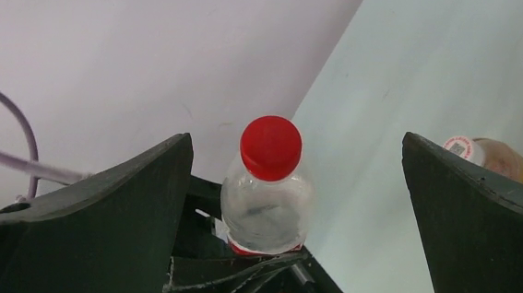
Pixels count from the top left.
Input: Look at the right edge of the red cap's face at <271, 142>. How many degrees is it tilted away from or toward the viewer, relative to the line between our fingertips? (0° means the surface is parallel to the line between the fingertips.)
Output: 3 degrees away from the viewer
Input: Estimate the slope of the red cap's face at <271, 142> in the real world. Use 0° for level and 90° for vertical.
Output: 51 degrees
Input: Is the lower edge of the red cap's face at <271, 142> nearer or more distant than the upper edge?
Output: Nearer
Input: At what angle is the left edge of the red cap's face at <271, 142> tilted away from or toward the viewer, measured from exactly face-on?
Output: 2 degrees away from the viewer
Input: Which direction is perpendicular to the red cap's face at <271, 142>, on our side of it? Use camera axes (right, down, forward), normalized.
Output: (-0.06, -0.32, -0.95)
